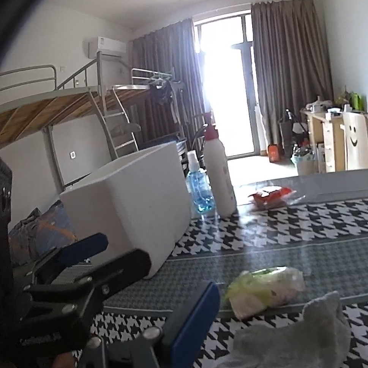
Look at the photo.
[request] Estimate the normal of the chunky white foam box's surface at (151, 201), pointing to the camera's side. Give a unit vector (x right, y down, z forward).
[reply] x=0.83, y=-0.08, z=-0.55
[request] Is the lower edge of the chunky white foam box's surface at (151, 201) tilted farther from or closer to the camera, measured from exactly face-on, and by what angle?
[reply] 6° closer to the camera
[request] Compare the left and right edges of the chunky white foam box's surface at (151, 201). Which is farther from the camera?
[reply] the right edge
